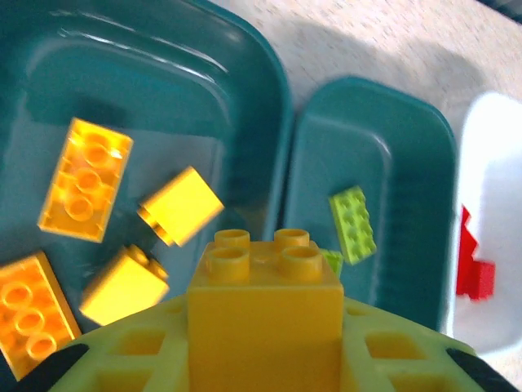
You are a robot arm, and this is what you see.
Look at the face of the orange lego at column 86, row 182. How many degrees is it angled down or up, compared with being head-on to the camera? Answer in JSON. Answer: {"direction": "none", "degrees": 0}
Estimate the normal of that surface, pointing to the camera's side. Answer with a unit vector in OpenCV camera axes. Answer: x=0.42, y=0.03, z=-0.91
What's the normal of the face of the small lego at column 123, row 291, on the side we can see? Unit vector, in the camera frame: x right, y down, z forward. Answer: x=0.44, y=0.05, z=-0.90
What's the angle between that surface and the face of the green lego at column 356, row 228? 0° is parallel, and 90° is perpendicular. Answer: 3 deg
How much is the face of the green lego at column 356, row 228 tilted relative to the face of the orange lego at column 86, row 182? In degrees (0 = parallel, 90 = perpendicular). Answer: 2 deg
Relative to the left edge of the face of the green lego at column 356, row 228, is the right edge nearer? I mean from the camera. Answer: No
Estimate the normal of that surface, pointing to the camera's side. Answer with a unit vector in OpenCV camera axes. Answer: x=0.39, y=0.05, z=-0.92
